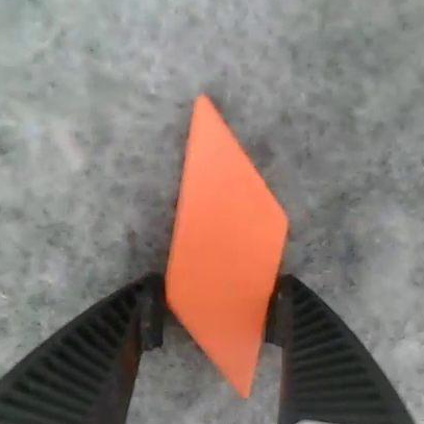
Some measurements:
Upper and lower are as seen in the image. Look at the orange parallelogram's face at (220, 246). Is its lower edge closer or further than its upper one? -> further
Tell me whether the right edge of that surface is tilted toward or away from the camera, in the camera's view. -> away
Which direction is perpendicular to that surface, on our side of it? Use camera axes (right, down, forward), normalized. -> (0.20, 0.24, -0.95)
